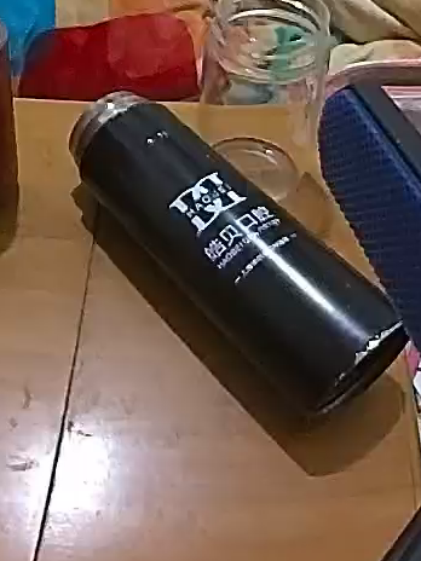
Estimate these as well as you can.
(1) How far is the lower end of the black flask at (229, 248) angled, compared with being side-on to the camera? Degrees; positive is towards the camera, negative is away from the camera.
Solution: 28
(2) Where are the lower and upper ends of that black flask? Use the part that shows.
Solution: (368, 384) and (90, 105)
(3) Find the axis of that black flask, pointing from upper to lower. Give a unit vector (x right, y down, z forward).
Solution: [0.61, 0.67, -0.42]
